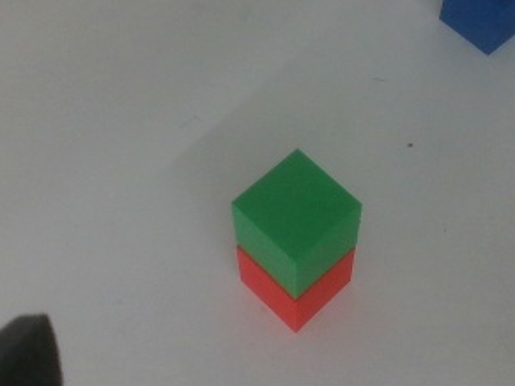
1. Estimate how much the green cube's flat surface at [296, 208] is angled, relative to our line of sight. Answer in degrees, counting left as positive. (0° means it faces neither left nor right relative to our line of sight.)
0
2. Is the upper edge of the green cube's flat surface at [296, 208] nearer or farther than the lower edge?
farther
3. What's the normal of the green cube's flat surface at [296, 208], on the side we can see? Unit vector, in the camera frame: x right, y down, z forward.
x=-0.04, y=-0.38, z=-0.92
